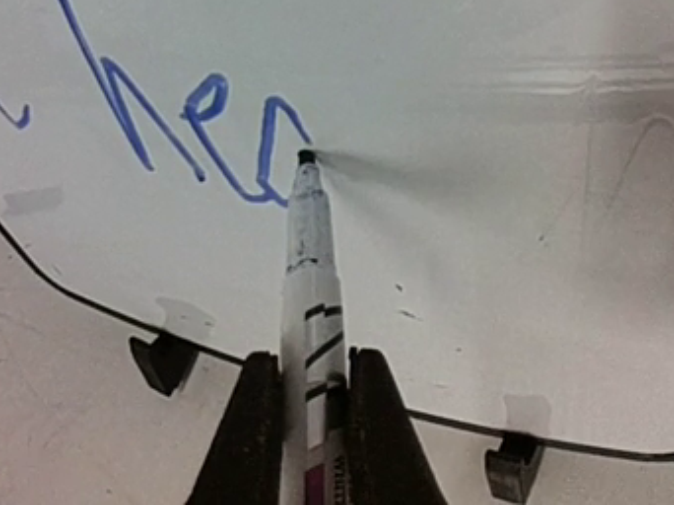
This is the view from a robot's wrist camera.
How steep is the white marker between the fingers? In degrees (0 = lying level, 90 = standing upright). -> 27 degrees
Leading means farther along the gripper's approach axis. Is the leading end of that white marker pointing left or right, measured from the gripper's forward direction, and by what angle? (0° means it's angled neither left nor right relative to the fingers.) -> left by 1 degree
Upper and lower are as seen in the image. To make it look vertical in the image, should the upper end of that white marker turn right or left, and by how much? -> turn it right by 2 degrees
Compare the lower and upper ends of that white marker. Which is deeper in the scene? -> upper
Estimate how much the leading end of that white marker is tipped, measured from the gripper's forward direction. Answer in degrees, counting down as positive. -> 5
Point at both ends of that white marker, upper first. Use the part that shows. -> <308, 150> and <318, 504>
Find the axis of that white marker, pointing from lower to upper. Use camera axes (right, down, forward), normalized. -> x=-0.05, y=-0.64, z=0.77
